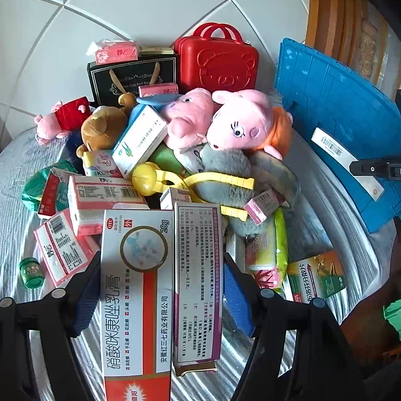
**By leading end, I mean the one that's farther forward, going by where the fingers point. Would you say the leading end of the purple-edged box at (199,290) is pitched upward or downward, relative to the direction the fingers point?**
up

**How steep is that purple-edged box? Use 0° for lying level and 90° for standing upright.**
15°

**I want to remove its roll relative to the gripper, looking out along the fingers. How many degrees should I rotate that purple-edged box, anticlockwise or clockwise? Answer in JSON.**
{"turn": "anticlockwise", "degrees": 1}

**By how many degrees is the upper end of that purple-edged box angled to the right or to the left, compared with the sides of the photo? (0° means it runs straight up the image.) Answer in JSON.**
{"direction": "right", "degrees": 1}

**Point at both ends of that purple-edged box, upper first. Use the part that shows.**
(197,201) and (195,376)

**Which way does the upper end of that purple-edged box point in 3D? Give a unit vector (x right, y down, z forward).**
(-0.05, -0.94, 0.35)

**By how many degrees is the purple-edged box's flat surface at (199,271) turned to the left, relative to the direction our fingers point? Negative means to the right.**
-5

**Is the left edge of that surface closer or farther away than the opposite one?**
closer

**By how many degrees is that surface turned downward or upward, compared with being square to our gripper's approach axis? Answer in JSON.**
{"direction": "up", "degrees": 33}

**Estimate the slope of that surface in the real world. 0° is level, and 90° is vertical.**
18°

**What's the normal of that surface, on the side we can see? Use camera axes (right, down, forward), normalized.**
(0.28, -0.33, -0.90)

